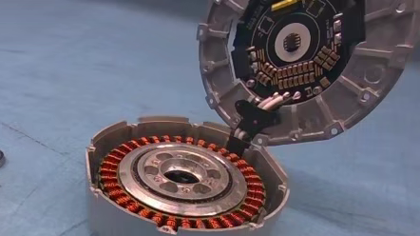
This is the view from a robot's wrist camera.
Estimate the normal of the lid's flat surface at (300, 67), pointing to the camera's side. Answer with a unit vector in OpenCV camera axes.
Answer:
(-0.39, 0.15, -0.91)
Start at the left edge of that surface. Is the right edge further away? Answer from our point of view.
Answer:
no
